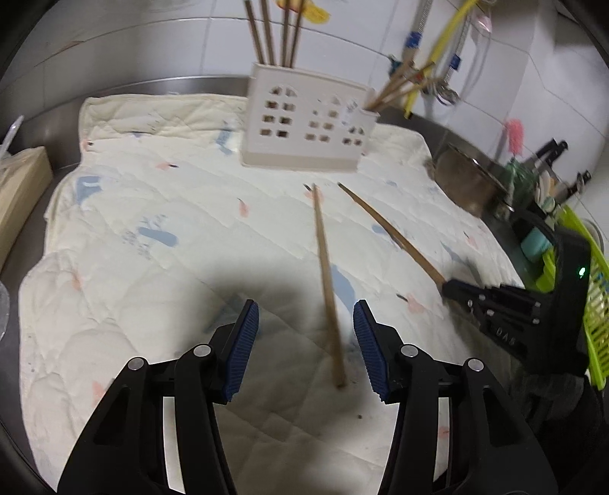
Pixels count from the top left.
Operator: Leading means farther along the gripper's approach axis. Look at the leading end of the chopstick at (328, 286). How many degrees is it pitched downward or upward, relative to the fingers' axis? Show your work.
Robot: Ends: upper (313, 184); lower (340, 387)
Axis, lower to upper (right, down, forward): x=-0.05, y=-0.73, z=0.68
Fingers: x=0.00, y=-0.27, z=0.96
Result: Up by 32 degrees.
